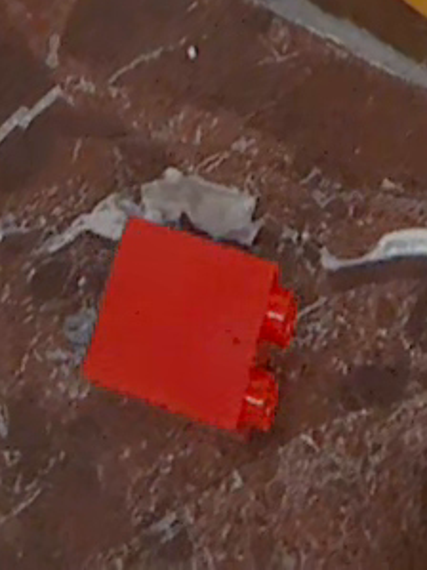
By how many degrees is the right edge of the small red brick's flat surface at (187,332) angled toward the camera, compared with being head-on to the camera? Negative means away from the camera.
7
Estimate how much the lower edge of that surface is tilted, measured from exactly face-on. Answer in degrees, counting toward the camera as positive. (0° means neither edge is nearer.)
8
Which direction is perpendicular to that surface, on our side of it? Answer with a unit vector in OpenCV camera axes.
(-0.11, -0.15, -0.98)
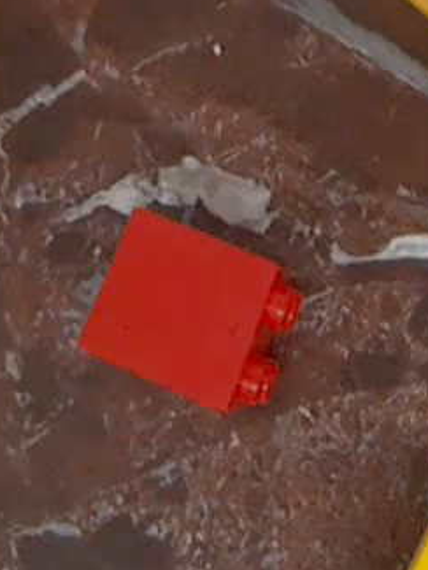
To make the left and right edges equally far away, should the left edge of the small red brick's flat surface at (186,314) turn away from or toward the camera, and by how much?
turn it toward the camera by 11 deg
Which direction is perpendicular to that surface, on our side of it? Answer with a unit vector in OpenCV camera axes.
(-0.17, -0.06, -0.98)
